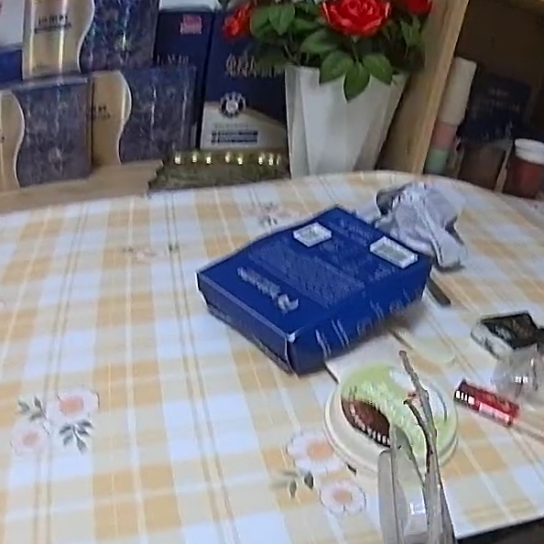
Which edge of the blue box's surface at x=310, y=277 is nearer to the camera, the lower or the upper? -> lower
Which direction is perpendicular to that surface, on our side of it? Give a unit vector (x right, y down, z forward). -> (-0.02, -0.83, -0.56)
